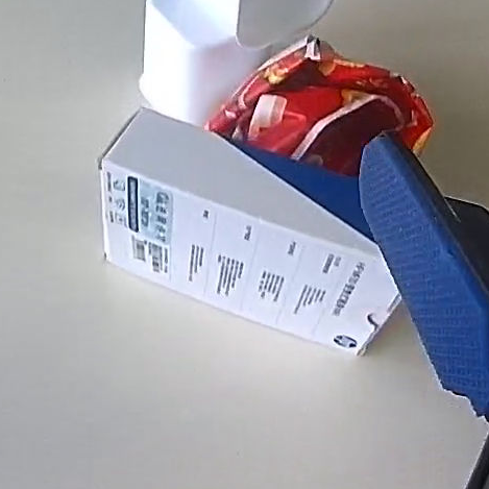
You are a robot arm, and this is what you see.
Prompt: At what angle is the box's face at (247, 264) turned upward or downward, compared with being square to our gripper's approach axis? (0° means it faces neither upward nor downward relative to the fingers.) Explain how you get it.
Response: Normal (right, down, forward): x=-0.34, y=0.77, z=-0.53
Fingers: x=-0.13, y=-0.63, z=0.77
Result: down by 19 degrees

